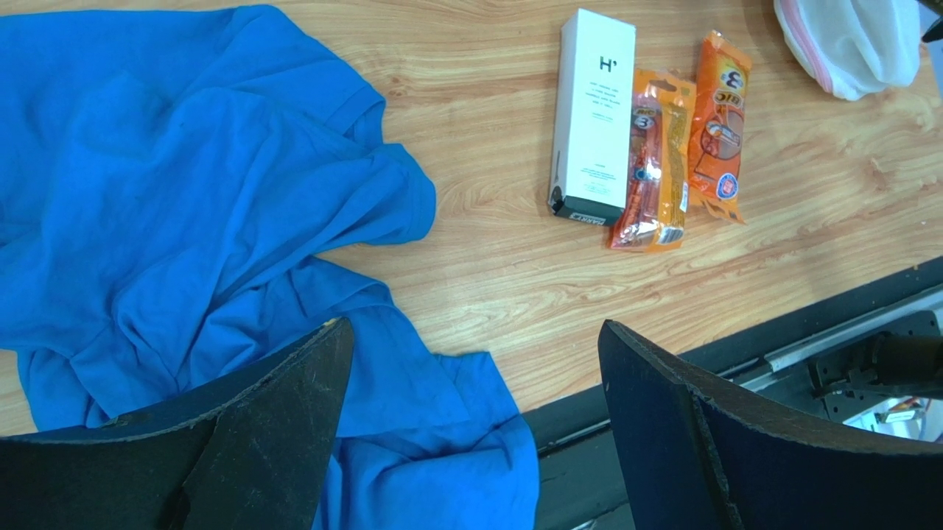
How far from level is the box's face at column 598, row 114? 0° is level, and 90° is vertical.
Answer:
1 deg
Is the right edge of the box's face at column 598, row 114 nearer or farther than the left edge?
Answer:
farther
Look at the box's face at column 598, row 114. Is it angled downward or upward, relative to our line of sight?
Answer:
upward
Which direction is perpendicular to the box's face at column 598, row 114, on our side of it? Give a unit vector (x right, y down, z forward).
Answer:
(0.31, -0.12, -0.94)
